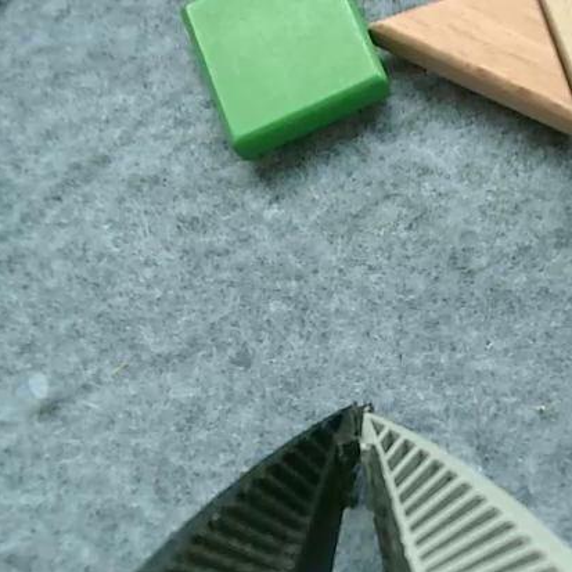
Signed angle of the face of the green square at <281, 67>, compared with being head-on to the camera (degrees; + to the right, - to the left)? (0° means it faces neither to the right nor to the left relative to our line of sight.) -17
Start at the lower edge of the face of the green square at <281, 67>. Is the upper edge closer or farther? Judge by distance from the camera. Farther.
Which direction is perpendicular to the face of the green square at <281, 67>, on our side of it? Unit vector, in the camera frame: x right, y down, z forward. (-0.27, -0.14, -0.95)
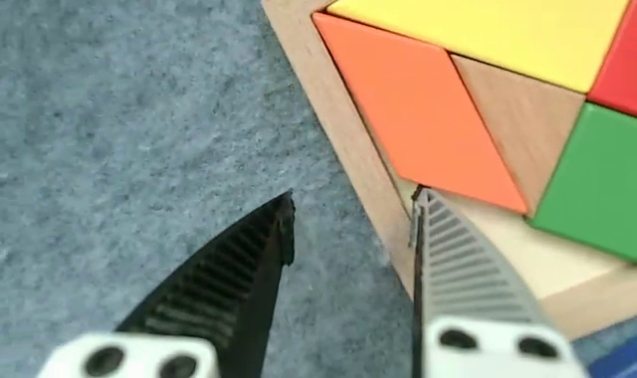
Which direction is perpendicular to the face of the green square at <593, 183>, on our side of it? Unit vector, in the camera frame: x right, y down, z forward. (-0.14, 0.32, -0.94)
